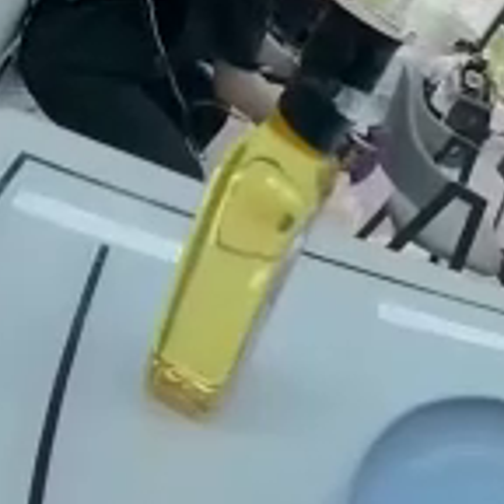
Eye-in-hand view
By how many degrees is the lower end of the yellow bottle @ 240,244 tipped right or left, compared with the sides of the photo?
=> 25 degrees left
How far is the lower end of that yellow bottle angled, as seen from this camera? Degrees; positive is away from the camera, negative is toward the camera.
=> 33
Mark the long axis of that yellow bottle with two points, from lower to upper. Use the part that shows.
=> 172,408 and 321,94
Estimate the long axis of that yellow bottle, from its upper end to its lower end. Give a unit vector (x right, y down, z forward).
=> x=-0.38, y=0.78, z=0.50
